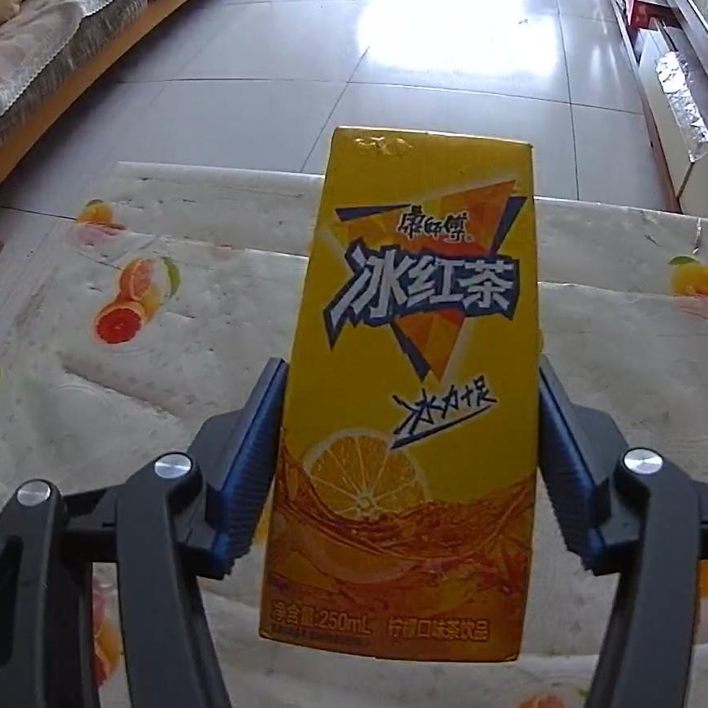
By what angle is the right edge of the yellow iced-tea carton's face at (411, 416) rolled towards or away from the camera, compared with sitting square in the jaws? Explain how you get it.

Normal (right, down, forward): x=-0.11, y=-0.25, z=-0.96
Line between the fingertips: x=0.99, y=0.01, z=-0.10
Result: Towards the camera by 1°

